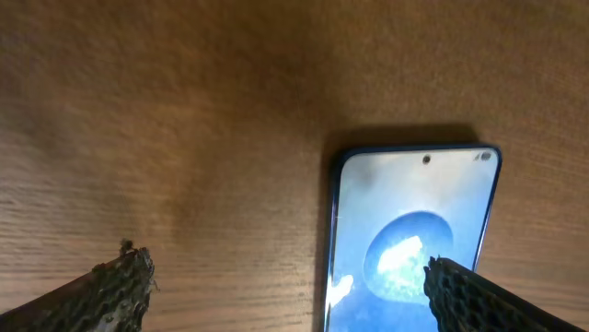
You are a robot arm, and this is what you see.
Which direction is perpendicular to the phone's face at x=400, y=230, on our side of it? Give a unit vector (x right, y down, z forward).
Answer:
[0.20, 0.30, -0.93]
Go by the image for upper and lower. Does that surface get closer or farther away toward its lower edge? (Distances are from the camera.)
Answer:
Farther away.
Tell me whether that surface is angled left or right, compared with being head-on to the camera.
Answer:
Right.
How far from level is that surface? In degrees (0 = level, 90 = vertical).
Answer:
2°.
